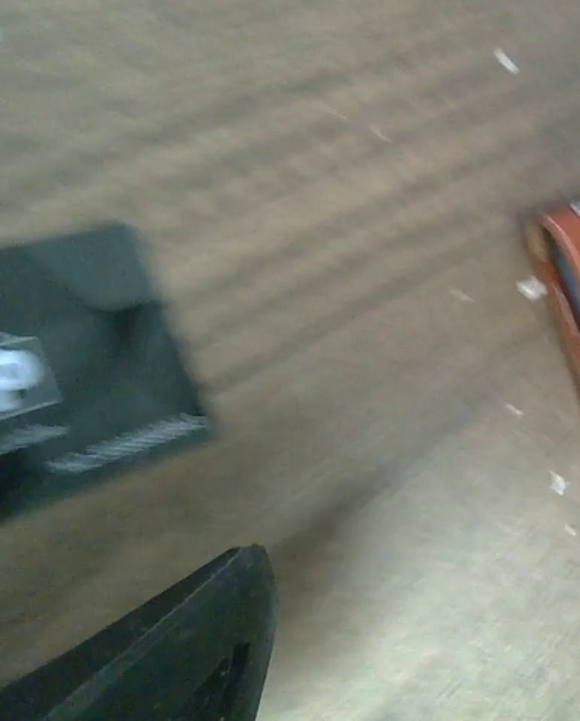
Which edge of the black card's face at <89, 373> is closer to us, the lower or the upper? The lower edge.
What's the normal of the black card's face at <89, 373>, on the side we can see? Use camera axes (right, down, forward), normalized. x=0.17, y=-0.18, z=-0.97
